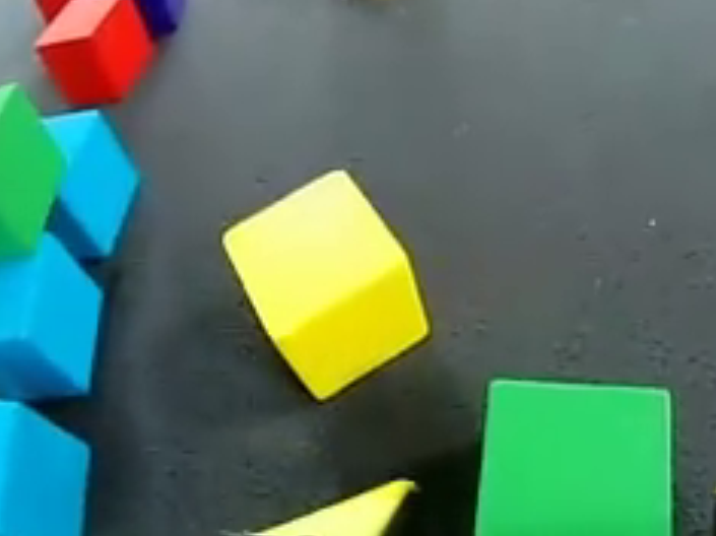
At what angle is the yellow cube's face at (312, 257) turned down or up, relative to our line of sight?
36 degrees up.

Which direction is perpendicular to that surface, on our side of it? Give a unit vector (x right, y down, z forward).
x=-0.23, y=-0.55, z=-0.80

